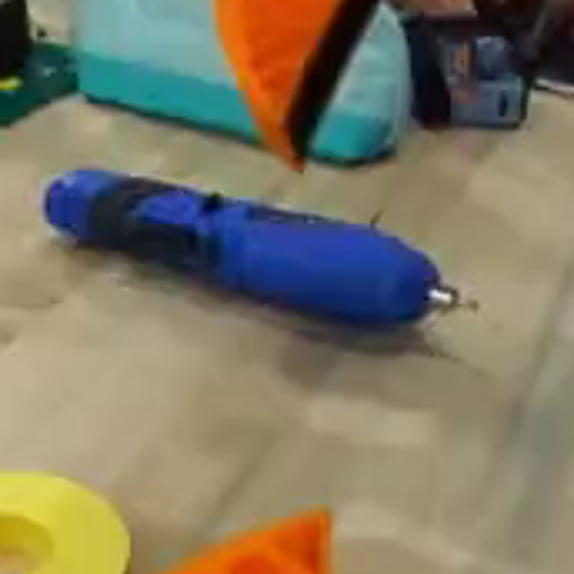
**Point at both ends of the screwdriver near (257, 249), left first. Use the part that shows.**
(45, 191) and (461, 306)

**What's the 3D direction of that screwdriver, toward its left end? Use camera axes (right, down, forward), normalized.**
(-0.89, -0.25, 0.38)

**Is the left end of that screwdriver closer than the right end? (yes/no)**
No

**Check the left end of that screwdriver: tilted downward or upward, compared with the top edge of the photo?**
Up

